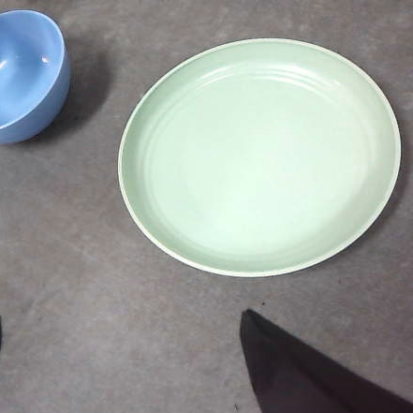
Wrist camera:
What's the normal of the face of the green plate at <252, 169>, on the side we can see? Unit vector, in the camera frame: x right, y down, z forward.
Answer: (-0.12, -0.38, -0.92)
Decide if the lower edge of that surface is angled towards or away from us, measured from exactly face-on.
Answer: Towards.
